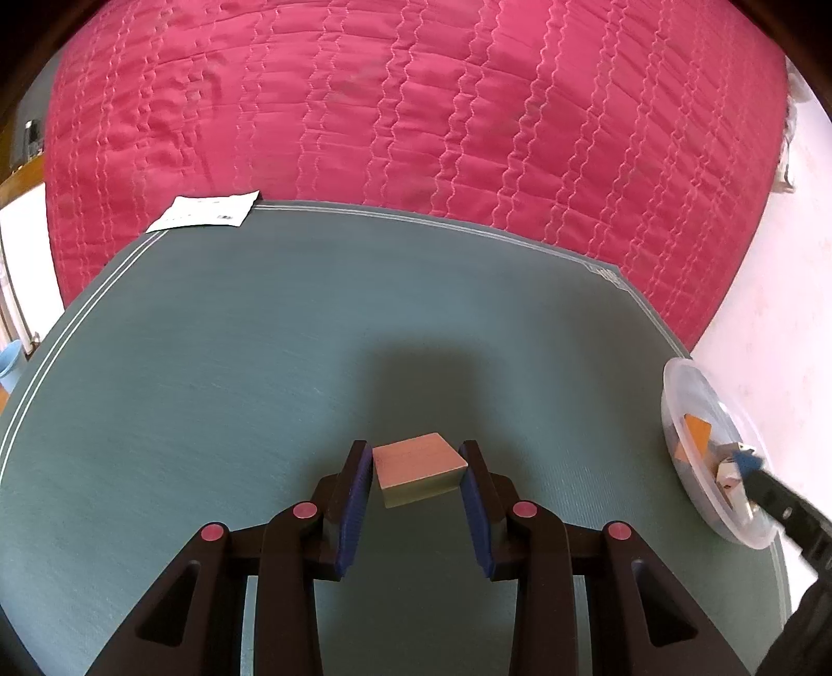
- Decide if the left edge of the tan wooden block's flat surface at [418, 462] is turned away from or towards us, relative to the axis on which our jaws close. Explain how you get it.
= Normal (right, down, forward): [-0.15, -0.96, -0.24]
Line between the fingertips: [1.00, 0.01, 0.01]
Result: away
